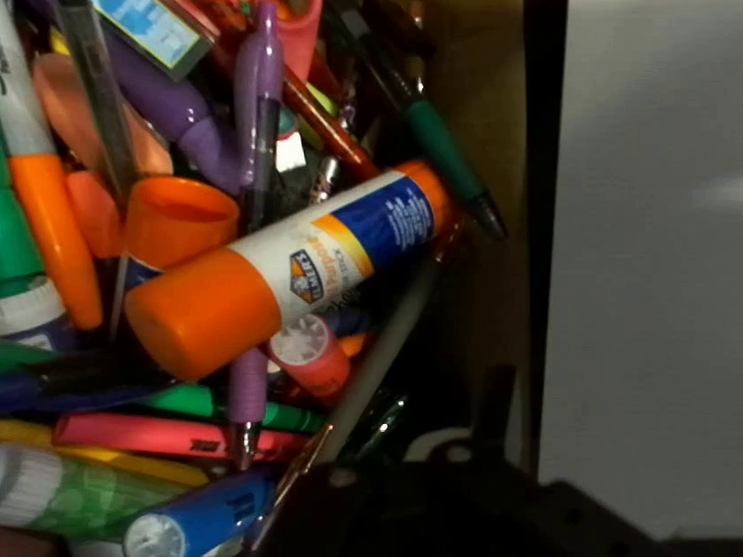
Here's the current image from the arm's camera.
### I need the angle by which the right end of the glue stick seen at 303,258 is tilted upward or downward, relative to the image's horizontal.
30 deg upward

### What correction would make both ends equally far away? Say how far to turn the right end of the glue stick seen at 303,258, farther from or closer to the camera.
turn it 28 deg closer to the camera

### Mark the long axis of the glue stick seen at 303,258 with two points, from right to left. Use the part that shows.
440,181 and 144,348

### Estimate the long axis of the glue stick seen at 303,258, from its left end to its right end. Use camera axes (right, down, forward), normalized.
(0.72, -0.49, 0.50)

